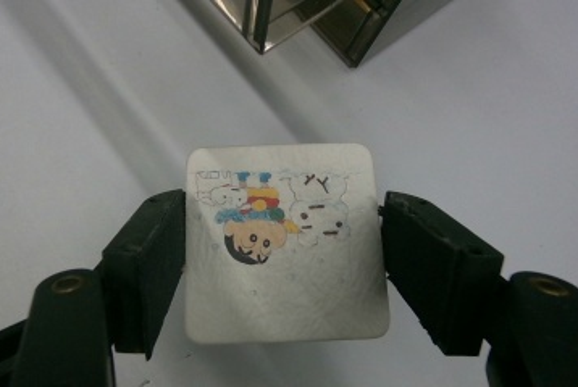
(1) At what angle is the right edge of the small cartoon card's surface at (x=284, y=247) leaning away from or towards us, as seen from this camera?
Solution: 6 deg away
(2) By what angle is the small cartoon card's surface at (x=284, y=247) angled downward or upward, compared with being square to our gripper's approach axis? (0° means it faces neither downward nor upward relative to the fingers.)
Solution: 29 deg up
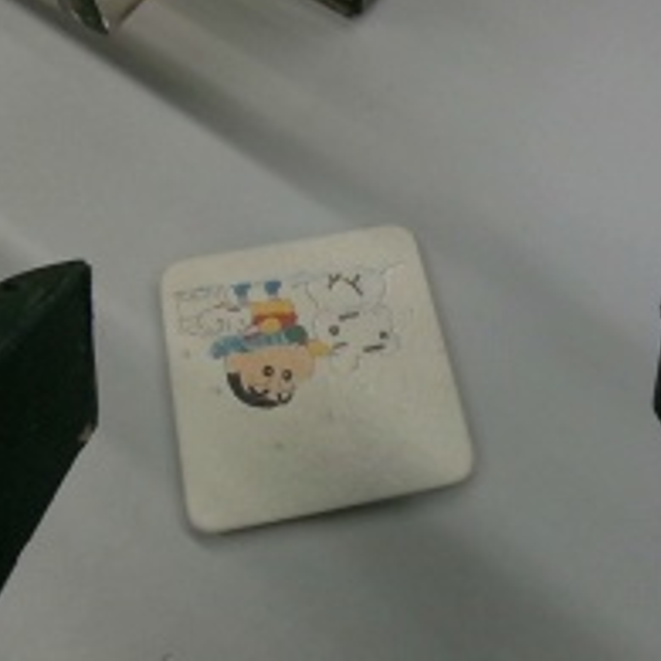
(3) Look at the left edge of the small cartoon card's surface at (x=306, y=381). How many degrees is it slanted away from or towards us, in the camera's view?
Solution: 0 deg
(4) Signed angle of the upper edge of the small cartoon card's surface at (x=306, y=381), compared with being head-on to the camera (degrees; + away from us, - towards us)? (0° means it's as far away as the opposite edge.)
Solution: 16
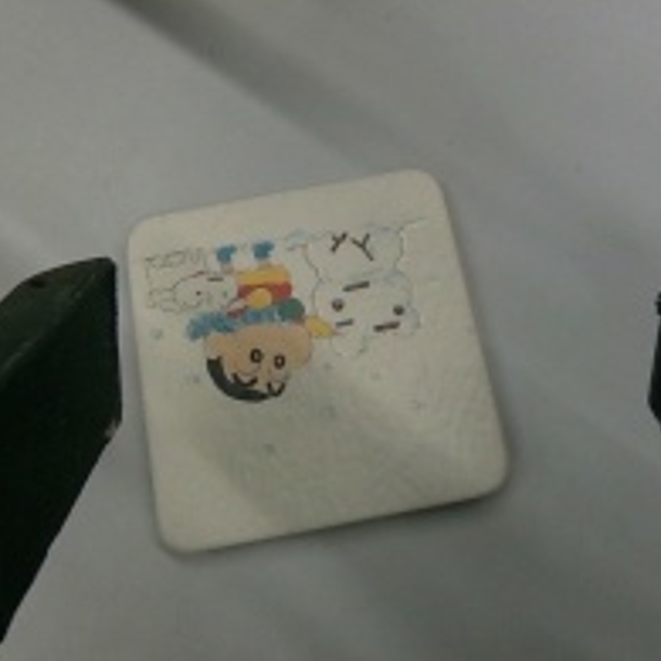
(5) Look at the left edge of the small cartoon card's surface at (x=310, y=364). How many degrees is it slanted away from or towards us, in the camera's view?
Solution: 4 deg away
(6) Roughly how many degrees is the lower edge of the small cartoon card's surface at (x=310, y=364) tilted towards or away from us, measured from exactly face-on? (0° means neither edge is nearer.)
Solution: 10 deg towards
